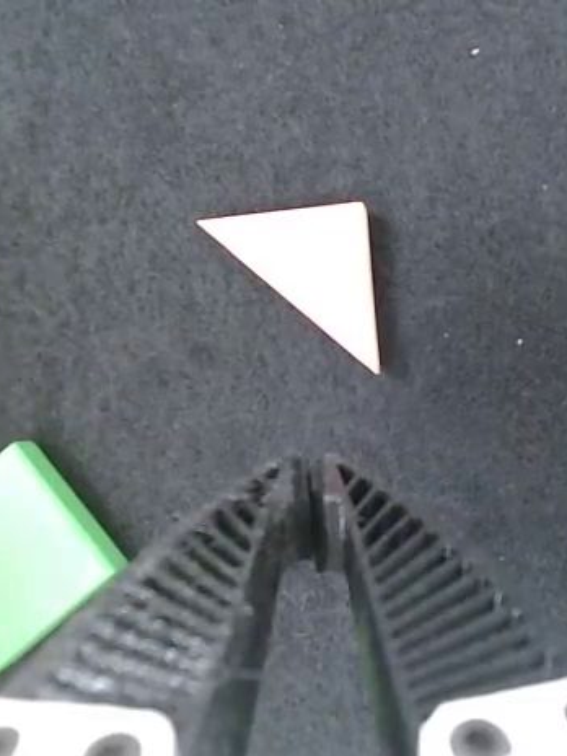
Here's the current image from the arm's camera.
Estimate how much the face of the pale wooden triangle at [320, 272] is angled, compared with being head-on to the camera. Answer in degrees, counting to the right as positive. -8
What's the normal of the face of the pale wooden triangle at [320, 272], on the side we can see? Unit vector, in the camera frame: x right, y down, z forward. x=-0.20, y=0.00, z=-0.98
